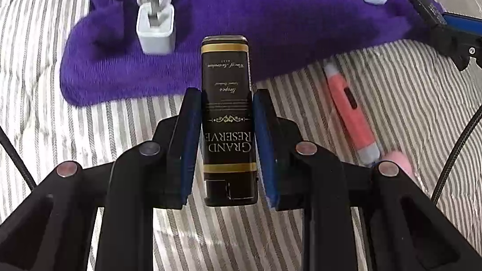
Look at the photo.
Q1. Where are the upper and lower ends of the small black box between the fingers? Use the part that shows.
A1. x=224, y=35 and x=232, y=206

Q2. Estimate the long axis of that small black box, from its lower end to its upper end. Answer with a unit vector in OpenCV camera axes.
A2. x=-0.05, y=-1.00, z=-0.01

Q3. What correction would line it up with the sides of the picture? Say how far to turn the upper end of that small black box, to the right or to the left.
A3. turn it right by 2°

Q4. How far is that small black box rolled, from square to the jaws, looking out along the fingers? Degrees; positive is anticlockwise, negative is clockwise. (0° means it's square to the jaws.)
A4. 3

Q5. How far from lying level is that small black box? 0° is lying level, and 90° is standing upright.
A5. 8°

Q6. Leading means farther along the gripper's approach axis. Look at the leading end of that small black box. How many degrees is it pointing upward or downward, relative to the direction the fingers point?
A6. up by 52°

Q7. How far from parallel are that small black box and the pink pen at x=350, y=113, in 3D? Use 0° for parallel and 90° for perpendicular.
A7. 19°

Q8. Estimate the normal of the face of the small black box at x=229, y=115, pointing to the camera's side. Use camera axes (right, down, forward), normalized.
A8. x=0.07, y=0.01, z=-1.00

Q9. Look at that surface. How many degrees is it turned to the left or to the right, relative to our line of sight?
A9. right by 1°

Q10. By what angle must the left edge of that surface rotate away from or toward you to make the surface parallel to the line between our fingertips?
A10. 0°

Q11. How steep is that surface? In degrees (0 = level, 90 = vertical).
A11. 10°

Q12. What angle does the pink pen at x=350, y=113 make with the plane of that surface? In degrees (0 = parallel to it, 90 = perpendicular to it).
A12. 8°

